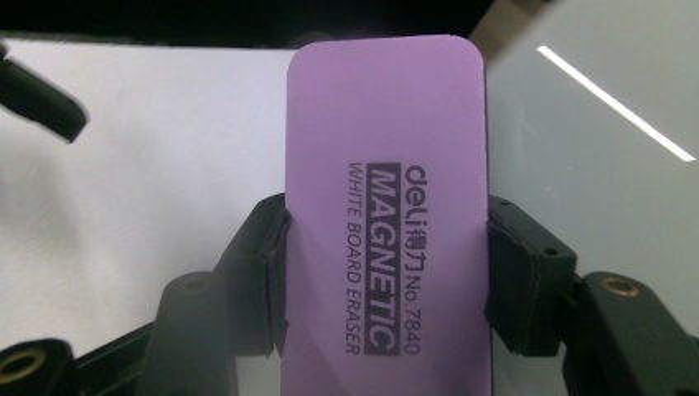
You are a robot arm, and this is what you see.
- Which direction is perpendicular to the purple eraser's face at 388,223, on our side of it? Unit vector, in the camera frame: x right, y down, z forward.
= x=-0.12, y=-0.05, z=-0.99
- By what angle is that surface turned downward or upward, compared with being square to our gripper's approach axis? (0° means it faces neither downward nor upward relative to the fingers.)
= 21 degrees upward.
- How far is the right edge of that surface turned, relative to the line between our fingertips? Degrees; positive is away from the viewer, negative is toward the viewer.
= -7
